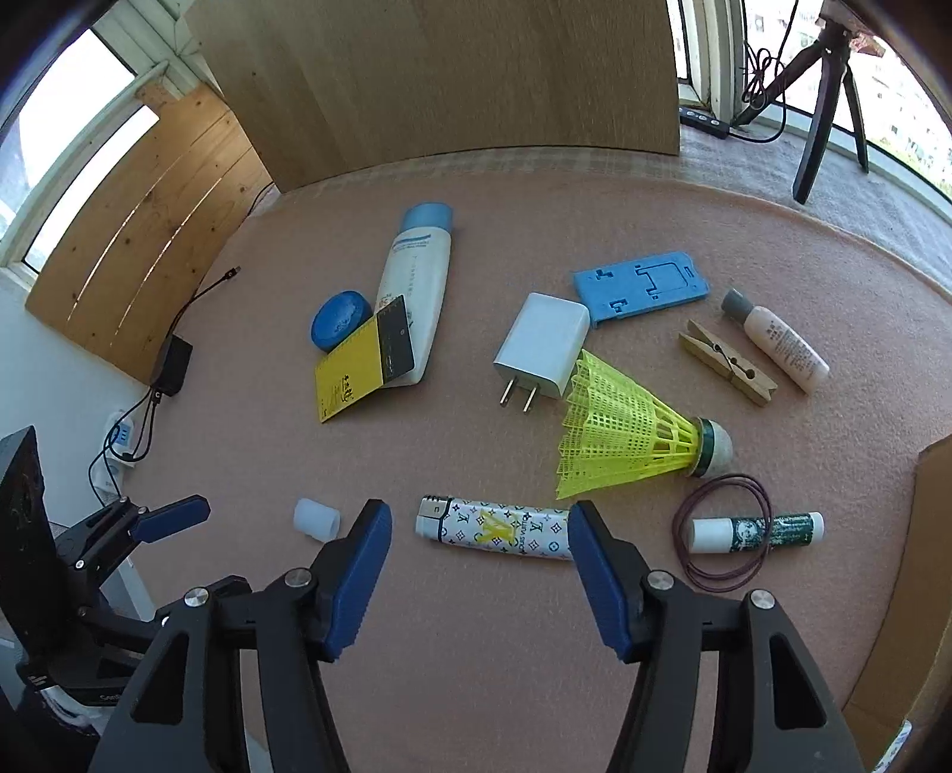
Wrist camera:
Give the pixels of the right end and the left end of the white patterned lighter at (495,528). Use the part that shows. (574,537) and (417,516)
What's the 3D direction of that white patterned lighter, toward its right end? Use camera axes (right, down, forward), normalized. (0.93, 0.01, -0.37)
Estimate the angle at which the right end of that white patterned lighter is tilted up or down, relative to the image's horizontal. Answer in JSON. {"direction": "down", "degrees": 8}
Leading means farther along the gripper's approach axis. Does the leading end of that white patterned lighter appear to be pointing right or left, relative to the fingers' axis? Left
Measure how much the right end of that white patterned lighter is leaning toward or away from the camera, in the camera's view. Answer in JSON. {"direction": "toward", "degrees": 18}
